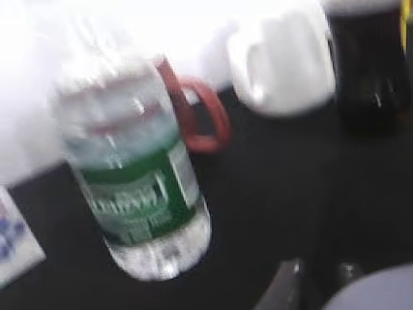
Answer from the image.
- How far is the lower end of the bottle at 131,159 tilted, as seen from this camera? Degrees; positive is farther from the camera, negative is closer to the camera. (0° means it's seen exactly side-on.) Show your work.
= Ends: lower 171,278; upper 87,32
Axis, upper to lower (right, down, forward): [0.23, 0.90, 0.36]
Result: 21
